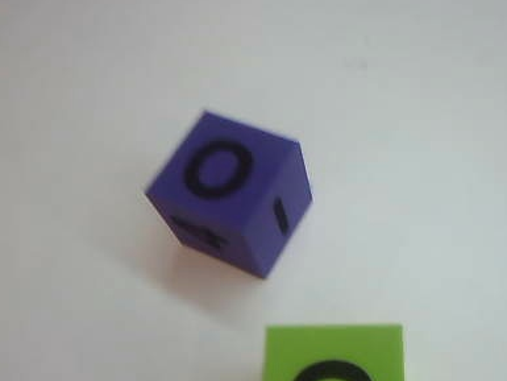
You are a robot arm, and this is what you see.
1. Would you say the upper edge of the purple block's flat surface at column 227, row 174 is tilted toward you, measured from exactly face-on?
no
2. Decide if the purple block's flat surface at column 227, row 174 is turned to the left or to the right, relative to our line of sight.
to the left
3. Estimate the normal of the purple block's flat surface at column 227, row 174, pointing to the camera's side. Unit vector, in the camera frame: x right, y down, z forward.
x=-0.21, y=-0.53, z=-0.82
